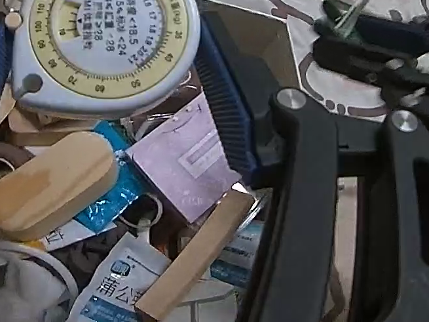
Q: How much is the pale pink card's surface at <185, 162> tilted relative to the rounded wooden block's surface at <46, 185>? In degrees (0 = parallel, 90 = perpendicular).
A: 17°
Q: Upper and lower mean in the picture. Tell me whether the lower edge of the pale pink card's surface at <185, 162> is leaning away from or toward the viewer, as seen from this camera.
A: Toward
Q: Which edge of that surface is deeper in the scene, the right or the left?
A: Right
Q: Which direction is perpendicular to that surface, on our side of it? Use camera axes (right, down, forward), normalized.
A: x=0.36, y=-0.26, z=-0.90
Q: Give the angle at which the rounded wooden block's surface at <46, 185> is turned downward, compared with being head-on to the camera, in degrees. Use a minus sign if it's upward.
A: -21
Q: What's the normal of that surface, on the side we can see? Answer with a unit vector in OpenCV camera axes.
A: x=0.09, y=-0.39, z=-0.92
